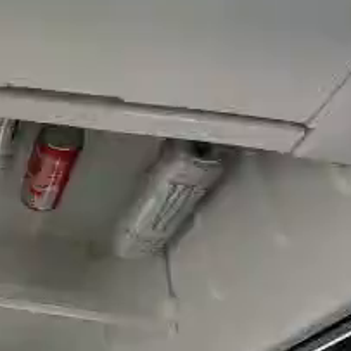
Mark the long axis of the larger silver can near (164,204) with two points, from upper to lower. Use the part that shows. (210,143) and (123,258)
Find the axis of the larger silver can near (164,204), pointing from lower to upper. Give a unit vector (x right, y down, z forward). (0.44, -0.71, -0.55)
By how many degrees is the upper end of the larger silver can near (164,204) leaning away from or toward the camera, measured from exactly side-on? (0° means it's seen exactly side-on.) toward the camera by 37 degrees
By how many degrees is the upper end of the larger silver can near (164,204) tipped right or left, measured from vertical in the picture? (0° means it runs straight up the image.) right by 37 degrees
